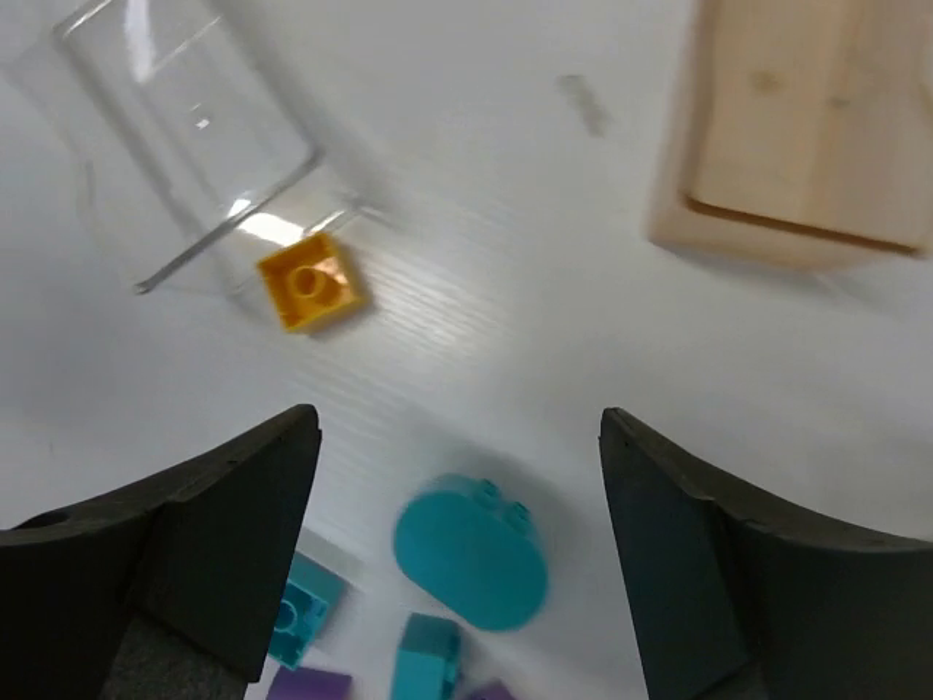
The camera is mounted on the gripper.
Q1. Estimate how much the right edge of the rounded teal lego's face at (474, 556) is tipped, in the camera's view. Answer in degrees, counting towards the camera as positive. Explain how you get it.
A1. Normal (right, down, forward): [-0.09, -0.01, -1.00]
Result: 4

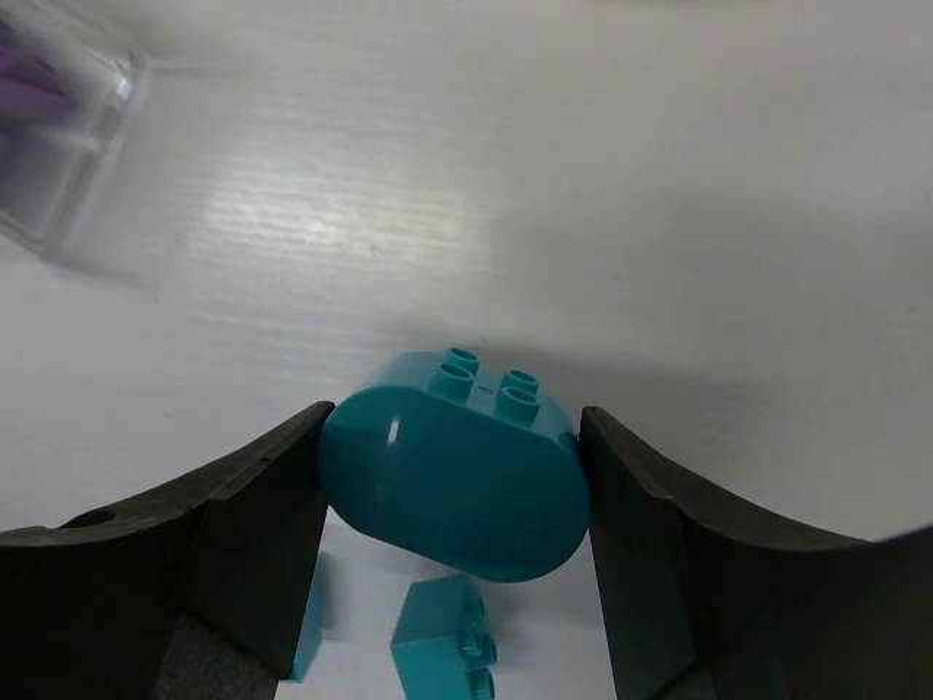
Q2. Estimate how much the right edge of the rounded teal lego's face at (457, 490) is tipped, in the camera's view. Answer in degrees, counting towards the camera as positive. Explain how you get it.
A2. Normal (right, down, forward): [-0.10, 0.29, -0.95]
Result: 8

